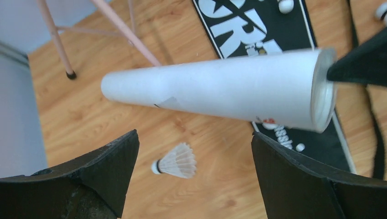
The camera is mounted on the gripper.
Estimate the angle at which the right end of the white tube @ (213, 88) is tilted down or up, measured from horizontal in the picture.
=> 0°.
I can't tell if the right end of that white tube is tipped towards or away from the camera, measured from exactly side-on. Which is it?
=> Towards.
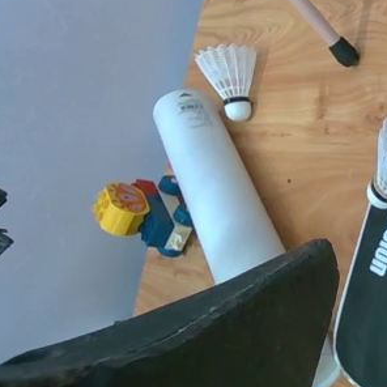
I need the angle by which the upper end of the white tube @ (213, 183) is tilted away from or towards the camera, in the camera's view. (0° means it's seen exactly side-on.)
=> 49° away.
